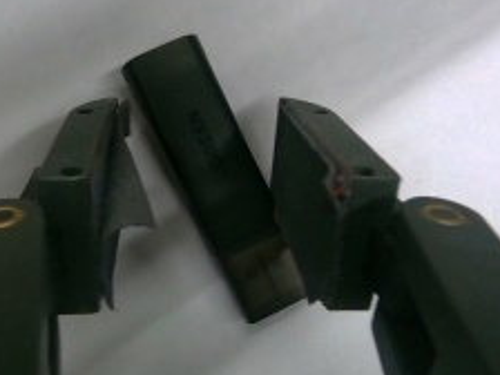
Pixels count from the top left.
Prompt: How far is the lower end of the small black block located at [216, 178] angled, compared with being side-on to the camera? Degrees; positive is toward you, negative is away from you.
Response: -1

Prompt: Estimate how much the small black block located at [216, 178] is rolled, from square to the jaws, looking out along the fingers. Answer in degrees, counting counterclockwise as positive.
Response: 26

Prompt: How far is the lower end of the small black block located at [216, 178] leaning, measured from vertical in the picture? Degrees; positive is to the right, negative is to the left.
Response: 25

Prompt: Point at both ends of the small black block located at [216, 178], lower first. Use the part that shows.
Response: [279, 312] and [155, 48]

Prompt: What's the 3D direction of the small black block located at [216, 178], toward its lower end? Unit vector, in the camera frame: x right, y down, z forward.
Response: [0.42, 0.91, 0.07]

